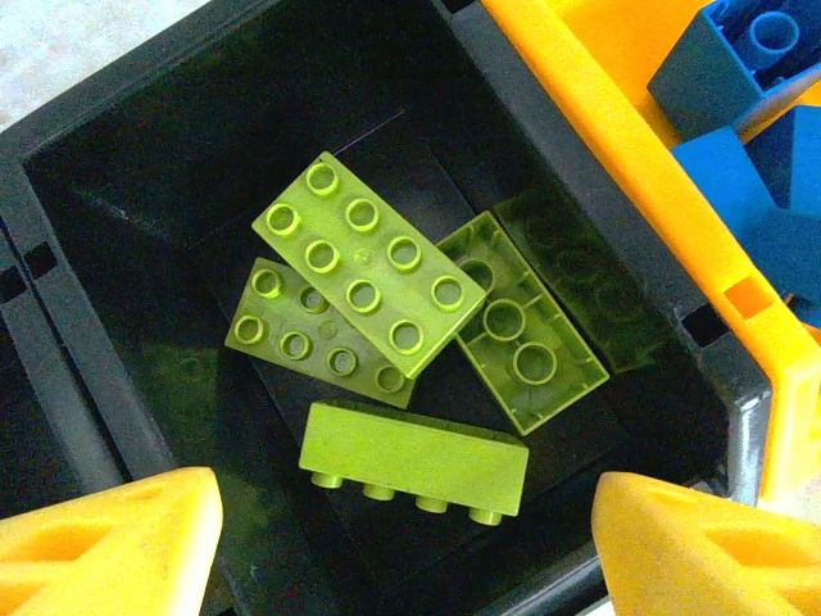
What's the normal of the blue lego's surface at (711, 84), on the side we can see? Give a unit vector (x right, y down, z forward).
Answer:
(-0.89, 0.46, -0.05)
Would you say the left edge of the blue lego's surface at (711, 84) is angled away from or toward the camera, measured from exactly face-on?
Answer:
Away.
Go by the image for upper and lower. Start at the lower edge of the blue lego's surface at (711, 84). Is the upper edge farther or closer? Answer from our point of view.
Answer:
Closer.
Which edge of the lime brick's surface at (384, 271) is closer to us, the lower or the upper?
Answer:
Lower.
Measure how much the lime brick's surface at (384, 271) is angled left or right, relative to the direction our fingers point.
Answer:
Left by 4°.
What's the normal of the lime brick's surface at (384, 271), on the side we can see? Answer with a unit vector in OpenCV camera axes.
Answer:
(-0.05, -0.16, -0.99)
